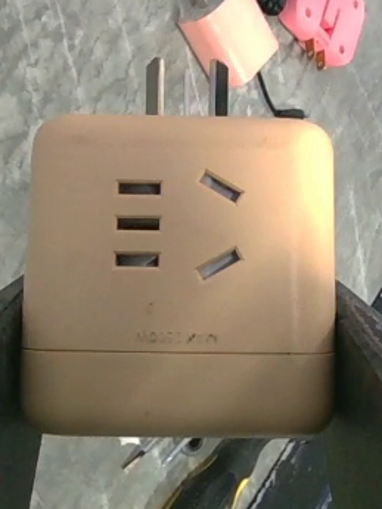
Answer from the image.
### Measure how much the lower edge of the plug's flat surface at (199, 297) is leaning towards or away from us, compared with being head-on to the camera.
3 degrees away

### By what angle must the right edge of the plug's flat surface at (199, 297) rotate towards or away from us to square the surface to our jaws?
turn it 1 degree towards us

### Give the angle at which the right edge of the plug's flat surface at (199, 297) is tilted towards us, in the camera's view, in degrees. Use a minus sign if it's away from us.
1

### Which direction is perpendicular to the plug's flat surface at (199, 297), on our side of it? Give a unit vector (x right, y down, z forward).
x=-0.03, y=-0.01, z=-1.00

